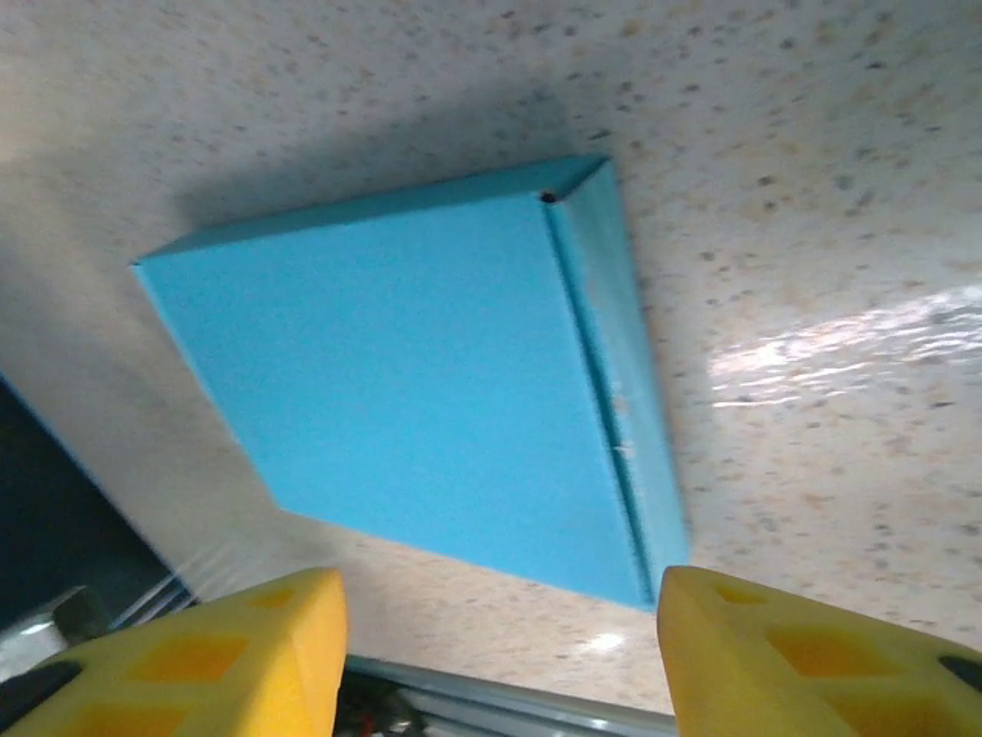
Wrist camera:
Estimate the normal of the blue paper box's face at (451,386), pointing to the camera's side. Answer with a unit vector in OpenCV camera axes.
x=-0.52, y=0.53, z=-0.67
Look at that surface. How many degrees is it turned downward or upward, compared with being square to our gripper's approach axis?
Down by 12 degrees
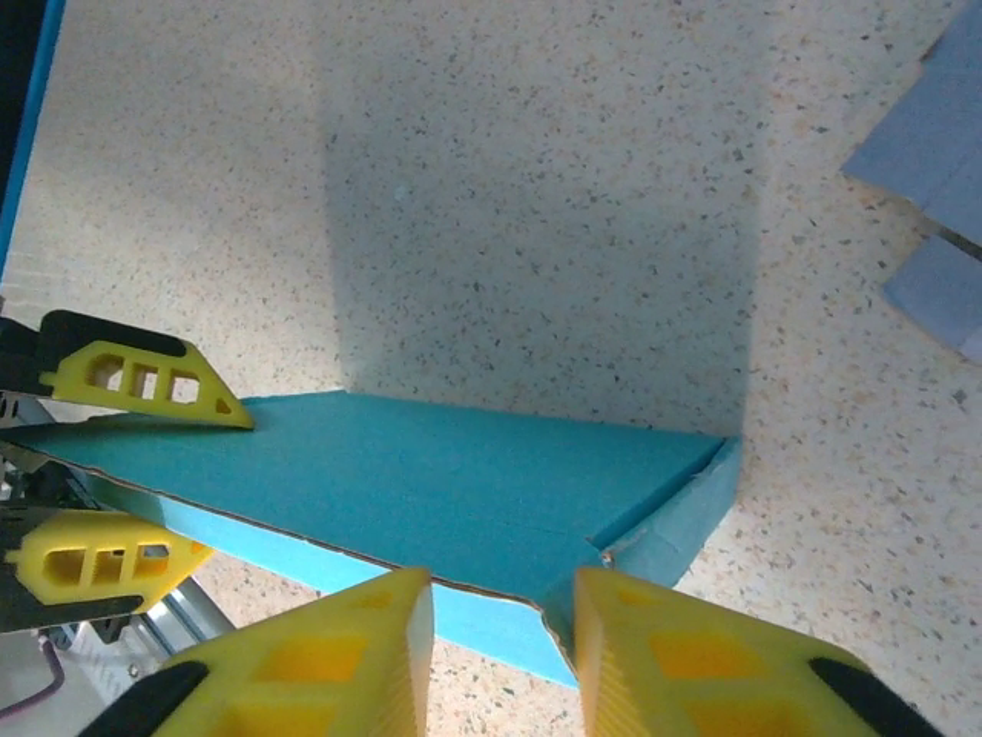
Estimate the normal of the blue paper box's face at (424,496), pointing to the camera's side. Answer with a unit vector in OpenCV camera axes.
x=0.01, y=-0.99, z=-0.11
